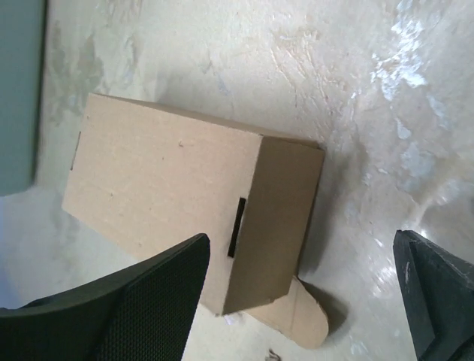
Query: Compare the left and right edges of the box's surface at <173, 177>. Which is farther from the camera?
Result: the left edge
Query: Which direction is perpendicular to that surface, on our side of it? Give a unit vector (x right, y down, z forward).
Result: x=-0.70, y=-0.05, z=-0.71
